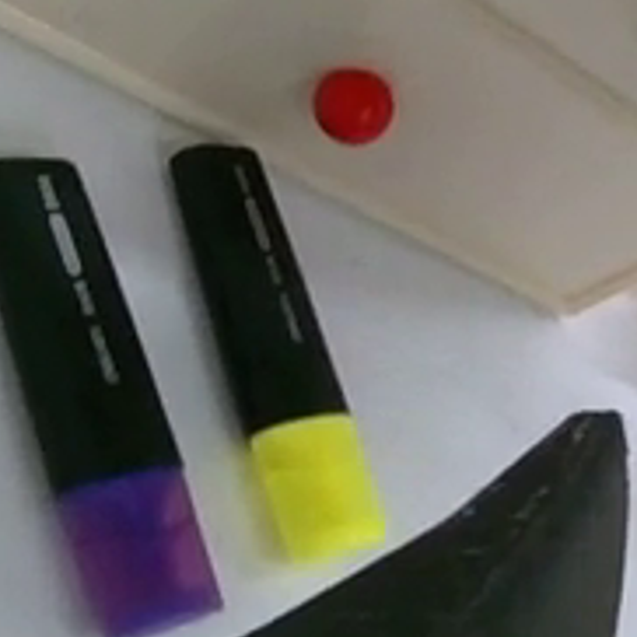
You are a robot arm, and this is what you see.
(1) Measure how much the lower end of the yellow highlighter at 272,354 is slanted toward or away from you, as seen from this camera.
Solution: 14 degrees toward
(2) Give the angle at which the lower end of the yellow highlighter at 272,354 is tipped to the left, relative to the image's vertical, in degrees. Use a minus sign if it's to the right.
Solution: -18
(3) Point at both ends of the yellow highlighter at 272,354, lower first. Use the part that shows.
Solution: 338,562 and 206,143
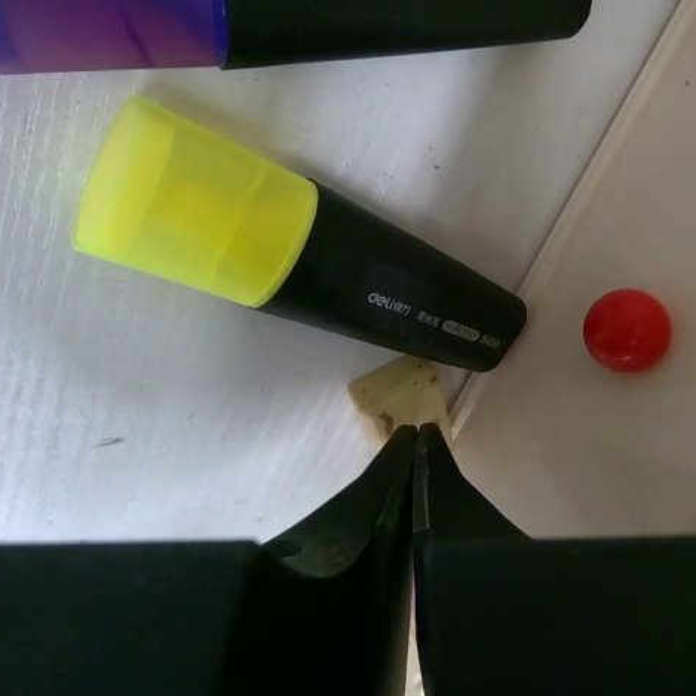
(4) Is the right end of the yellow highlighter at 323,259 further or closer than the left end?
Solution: Further
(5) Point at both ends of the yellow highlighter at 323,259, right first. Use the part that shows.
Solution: 516,342 and 95,162
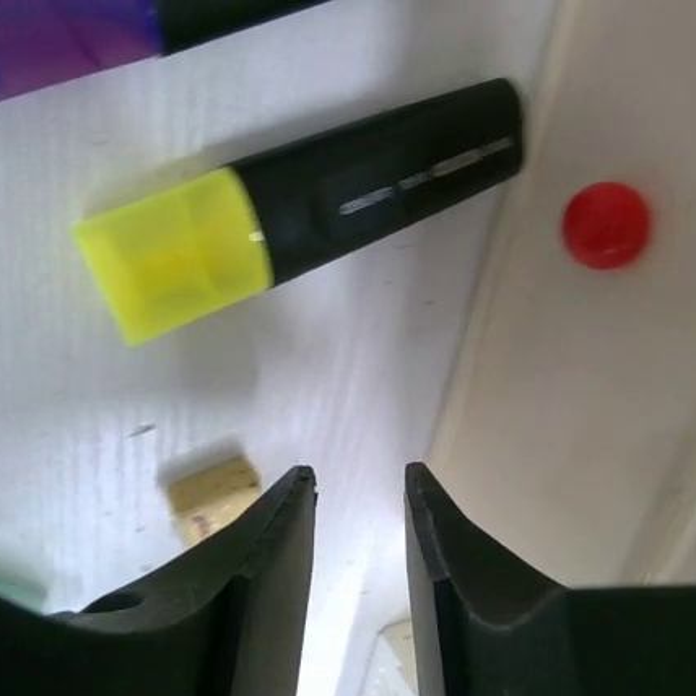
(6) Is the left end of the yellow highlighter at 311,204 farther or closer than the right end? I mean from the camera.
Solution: Closer
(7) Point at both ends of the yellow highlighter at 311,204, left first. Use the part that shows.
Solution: 100,293 and 525,114
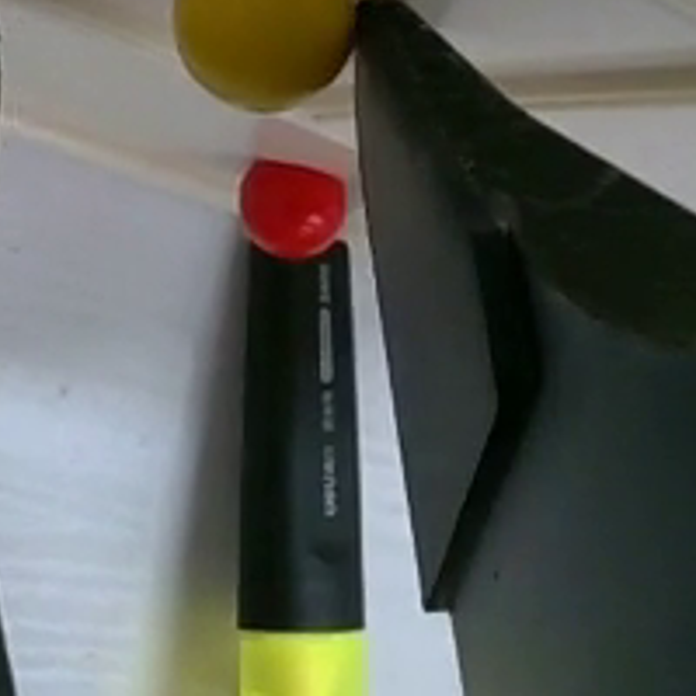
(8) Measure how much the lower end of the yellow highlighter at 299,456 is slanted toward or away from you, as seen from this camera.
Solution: 2 degrees toward
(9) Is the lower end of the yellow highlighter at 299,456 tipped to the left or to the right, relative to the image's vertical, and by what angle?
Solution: 1 degree right
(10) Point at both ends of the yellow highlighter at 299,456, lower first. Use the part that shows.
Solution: 305,694 and 294,242
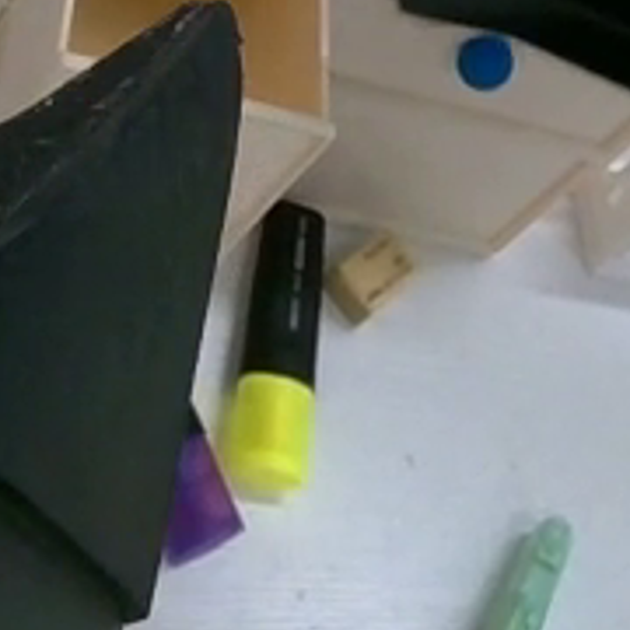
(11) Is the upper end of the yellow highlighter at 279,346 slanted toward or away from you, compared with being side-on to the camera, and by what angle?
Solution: 29 degrees away
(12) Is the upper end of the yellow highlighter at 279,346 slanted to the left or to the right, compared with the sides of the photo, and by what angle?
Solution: 7 degrees right
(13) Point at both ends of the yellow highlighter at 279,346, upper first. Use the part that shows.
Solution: 297,202 and 259,499
